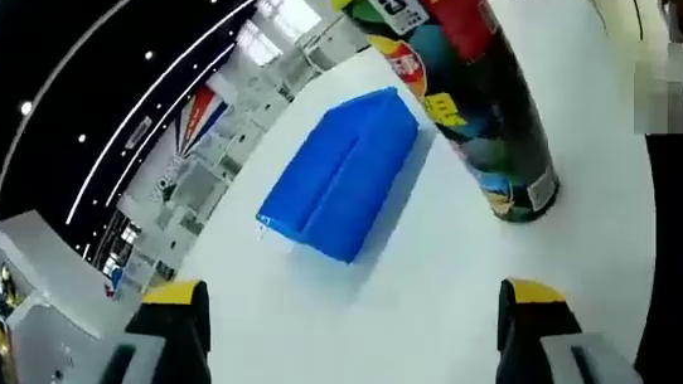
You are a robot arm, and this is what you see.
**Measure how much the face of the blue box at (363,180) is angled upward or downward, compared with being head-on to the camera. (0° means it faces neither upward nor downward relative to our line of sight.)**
Down by 6 deg

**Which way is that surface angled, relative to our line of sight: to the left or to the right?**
Right

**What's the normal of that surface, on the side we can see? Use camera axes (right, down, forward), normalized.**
x=0.57, y=0.12, z=-0.81

